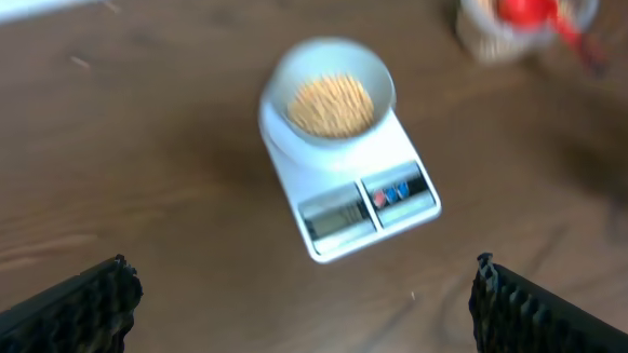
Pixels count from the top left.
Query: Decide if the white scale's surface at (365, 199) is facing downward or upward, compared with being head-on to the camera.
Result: upward
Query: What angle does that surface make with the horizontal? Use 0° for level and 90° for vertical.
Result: 6°
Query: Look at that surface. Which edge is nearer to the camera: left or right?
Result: the left edge
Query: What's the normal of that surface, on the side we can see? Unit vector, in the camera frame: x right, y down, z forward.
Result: (0.10, -0.26, -0.96)
